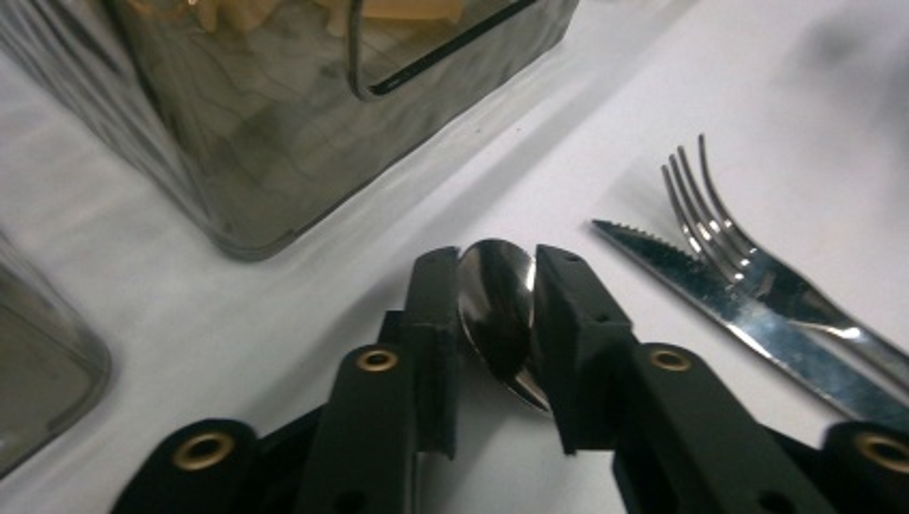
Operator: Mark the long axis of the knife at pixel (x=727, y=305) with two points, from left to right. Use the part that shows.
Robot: (x=599, y=216) and (x=907, y=429)
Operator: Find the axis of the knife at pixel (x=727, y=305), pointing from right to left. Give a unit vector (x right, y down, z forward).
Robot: x=-0.78, y=-0.60, z=0.19
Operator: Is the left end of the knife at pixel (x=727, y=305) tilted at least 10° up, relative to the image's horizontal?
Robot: Yep
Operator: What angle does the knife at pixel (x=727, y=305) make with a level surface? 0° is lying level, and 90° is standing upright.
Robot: 1°
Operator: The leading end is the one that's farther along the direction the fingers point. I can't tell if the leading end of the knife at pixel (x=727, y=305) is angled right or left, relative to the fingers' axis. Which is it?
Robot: Left
